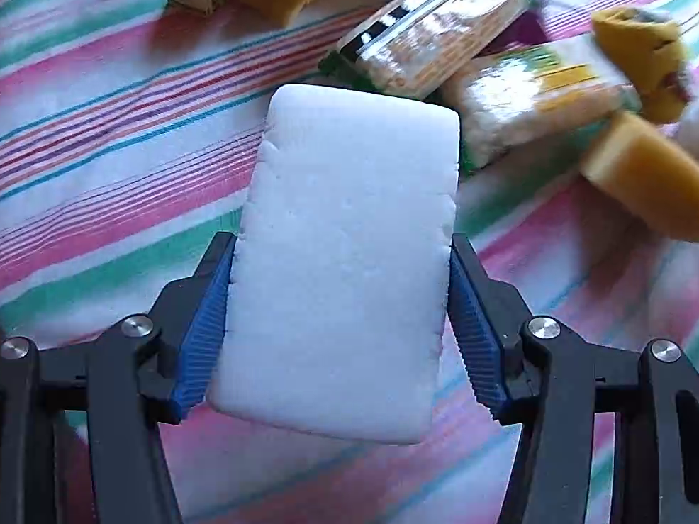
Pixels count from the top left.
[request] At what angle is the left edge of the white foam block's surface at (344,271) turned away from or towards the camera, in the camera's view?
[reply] Towards by 4 deg
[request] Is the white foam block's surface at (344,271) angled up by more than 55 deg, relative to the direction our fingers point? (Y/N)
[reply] N
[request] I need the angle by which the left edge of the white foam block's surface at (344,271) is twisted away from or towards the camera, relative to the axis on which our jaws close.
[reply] Towards by 2 deg
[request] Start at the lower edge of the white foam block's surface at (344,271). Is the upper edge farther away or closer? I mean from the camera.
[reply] Farther away
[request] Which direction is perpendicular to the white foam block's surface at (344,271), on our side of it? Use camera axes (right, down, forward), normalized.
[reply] (0.07, -0.18, -0.98)
